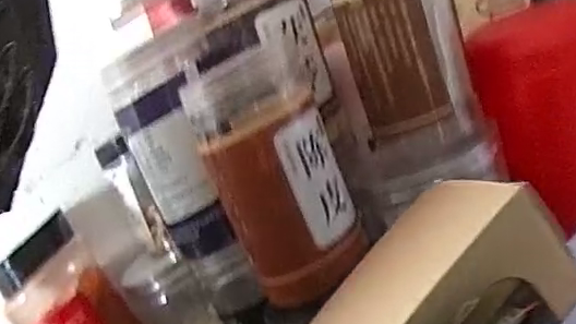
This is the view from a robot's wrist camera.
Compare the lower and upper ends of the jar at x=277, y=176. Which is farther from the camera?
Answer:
Lower
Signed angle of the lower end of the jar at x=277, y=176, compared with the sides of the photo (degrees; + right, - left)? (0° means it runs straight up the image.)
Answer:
18
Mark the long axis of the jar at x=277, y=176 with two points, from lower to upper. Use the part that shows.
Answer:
x=321, y=300 and x=241, y=51
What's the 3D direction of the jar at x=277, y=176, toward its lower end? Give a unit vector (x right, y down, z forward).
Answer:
(0.34, 0.92, 0.20)
